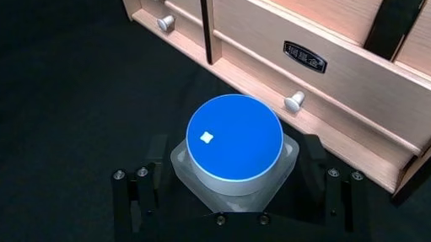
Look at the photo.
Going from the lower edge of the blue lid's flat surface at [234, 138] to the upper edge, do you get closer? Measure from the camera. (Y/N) N
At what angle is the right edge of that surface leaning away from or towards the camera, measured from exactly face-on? 1 degree towards
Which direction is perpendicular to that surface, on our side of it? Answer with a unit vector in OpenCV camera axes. (-0.07, -0.54, -0.84)
